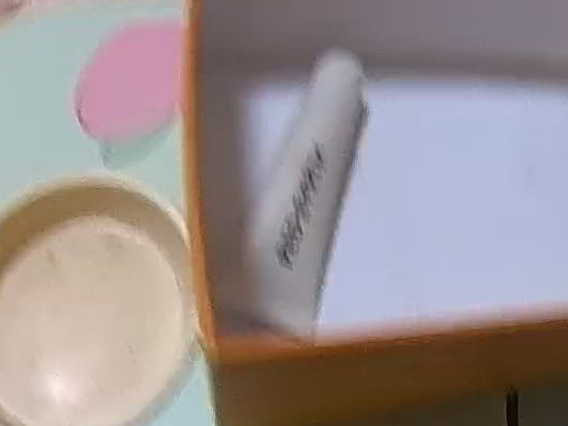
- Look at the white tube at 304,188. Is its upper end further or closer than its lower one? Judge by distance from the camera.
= further
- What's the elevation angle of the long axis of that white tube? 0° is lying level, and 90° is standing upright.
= 5 degrees
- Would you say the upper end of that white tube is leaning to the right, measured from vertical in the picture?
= yes
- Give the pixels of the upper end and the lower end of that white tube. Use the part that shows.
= 352,53 and 266,326
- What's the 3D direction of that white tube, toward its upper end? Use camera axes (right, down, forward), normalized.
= [0.24, -0.83, 0.50]
